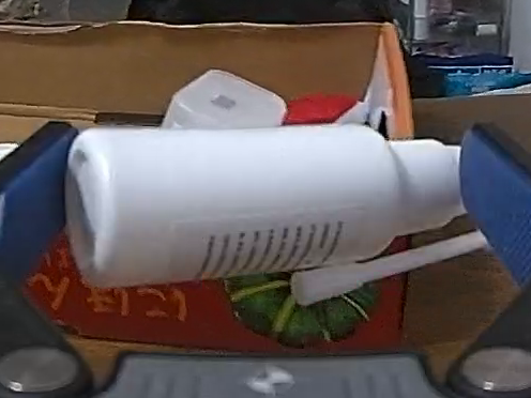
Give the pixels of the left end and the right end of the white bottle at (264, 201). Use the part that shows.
(66, 213) and (462, 178)
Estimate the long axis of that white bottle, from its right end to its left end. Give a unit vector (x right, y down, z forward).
[-0.89, 0.08, -0.44]
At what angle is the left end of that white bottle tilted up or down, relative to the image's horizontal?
down by 5 degrees
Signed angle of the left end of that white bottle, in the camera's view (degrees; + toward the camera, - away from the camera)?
28
